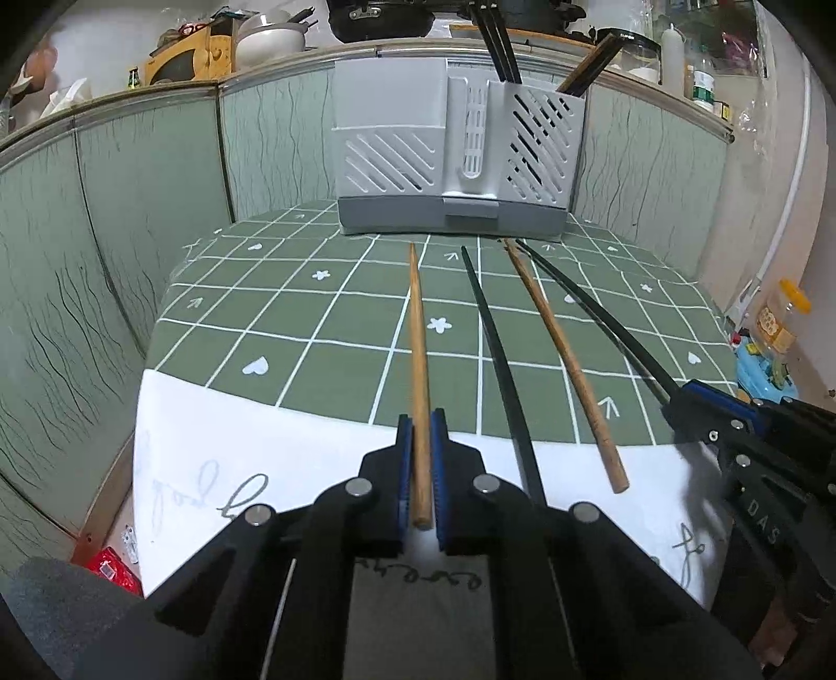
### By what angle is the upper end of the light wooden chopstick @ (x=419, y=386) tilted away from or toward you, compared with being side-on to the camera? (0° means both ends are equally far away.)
away by 56°

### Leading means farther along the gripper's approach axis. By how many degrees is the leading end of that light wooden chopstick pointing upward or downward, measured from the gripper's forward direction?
up by 24°

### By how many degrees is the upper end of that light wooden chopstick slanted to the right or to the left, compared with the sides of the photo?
left by 2°

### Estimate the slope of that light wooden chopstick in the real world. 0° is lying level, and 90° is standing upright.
2°

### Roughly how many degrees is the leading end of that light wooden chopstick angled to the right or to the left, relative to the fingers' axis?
left by 1°

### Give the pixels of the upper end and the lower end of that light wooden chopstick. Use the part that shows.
(x=414, y=243) and (x=425, y=529)

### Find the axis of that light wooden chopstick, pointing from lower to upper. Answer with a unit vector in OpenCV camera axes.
(-0.02, -0.62, 0.79)

